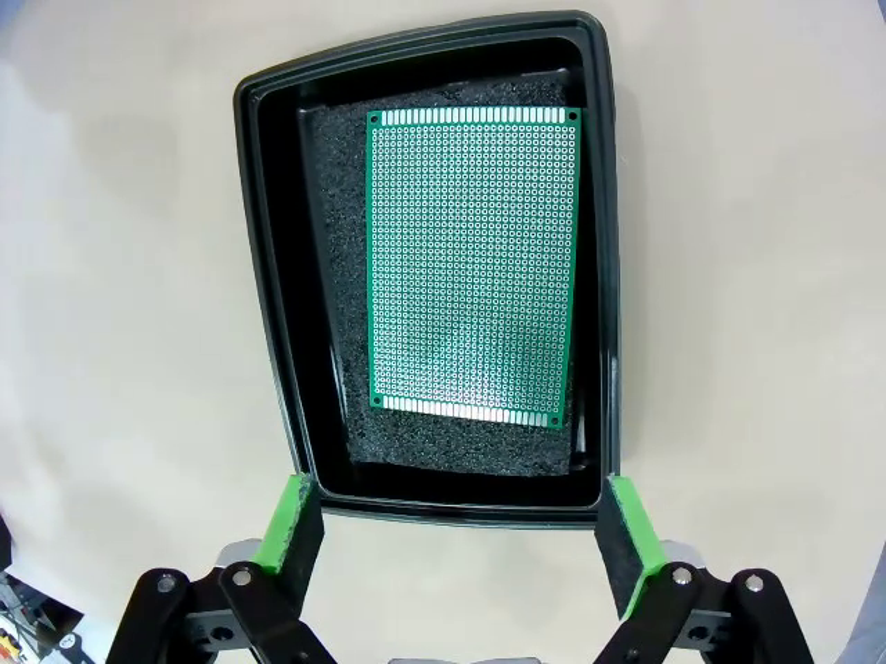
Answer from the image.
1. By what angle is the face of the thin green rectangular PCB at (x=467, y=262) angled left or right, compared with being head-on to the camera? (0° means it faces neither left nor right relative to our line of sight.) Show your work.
Normal (right, down, forward): [-0.25, 0.25, -0.93]
Result: left by 12 degrees
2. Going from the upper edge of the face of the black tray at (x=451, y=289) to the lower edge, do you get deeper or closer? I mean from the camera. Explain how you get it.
Normal (right, down, forward): [-0.26, 0.25, -0.93]
Result: deeper
